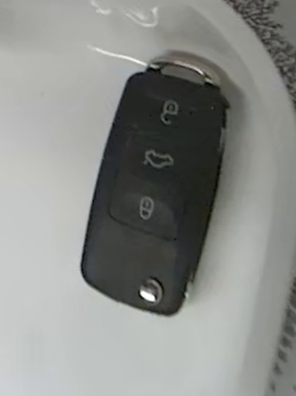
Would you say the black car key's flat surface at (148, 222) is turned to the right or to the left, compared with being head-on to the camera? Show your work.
Normal (right, down, forward): x=-0.28, y=-0.03, z=-0.96
Result: to the left
